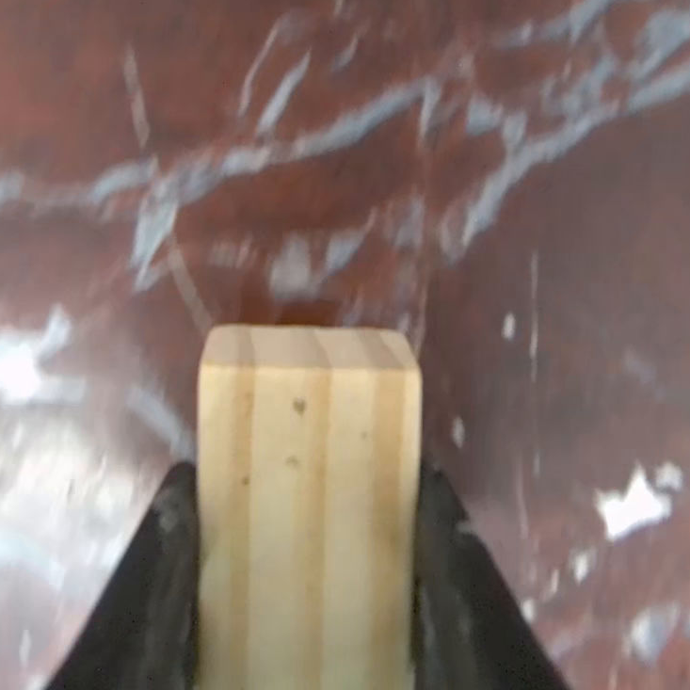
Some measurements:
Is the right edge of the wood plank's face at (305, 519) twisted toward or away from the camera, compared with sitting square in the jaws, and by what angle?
1° away
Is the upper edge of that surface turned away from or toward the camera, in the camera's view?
Toward
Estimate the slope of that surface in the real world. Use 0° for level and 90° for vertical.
8°
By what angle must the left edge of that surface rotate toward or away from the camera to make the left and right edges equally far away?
Turn it 3° away from the camera
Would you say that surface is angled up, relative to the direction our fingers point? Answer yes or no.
Yes
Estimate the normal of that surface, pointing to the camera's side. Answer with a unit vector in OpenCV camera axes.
x=0.10, y=0.29, z=-0.95
